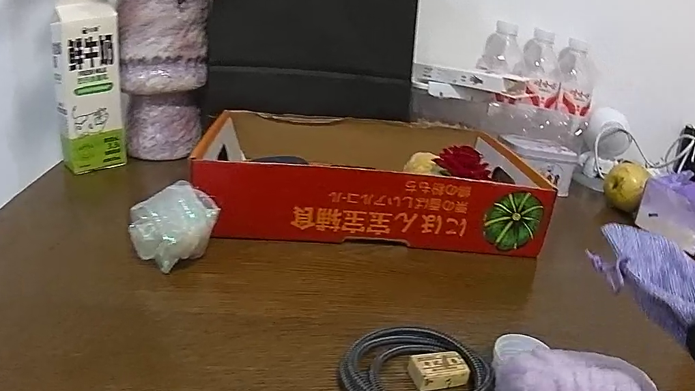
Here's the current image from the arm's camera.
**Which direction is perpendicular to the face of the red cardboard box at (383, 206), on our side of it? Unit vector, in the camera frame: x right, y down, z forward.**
x=0.08, y=0.39, z=-0.92

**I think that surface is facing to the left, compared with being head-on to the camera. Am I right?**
No.

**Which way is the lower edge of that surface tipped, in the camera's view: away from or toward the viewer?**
Away.

